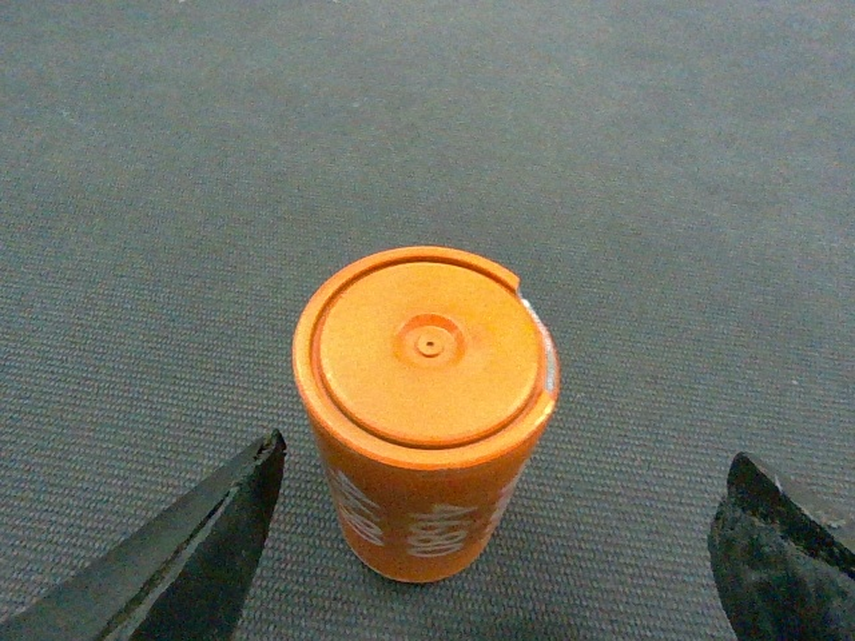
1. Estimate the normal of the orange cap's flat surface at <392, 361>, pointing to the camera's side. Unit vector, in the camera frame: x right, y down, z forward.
x=0.05, y=-0.60, z=-0.79
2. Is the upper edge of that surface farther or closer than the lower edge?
Farther.
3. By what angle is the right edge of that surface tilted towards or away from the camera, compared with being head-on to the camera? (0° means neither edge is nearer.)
0 degrees.
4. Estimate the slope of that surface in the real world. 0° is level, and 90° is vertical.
4 degrees.
